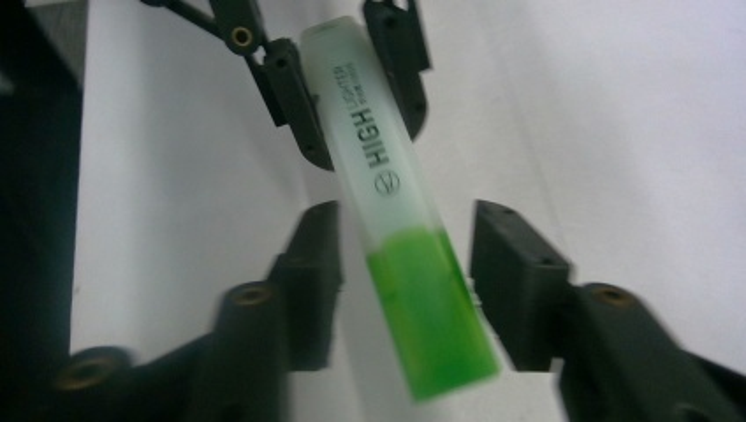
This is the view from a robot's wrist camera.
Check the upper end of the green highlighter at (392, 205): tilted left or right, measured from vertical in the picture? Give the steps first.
Ends: upper (327, 21); lower (457, 388)
Result: left
